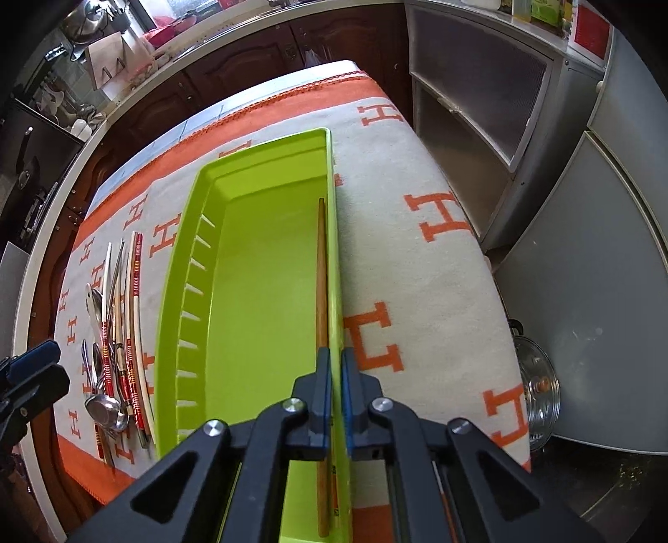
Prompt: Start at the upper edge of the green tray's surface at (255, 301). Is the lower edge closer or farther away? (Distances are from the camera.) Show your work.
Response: Normal (right, down, forward): x=-0.16, y=-0.40, z=-0.90
Result: closer

